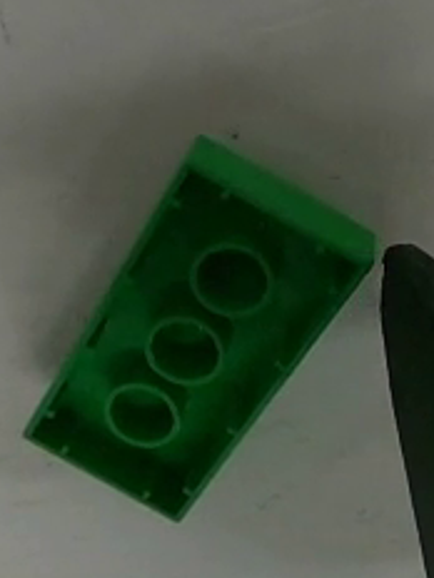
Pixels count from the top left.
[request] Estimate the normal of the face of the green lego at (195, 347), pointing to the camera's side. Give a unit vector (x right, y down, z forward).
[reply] (-0.22, 0.50, -0.84)
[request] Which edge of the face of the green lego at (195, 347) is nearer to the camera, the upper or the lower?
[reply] Upper
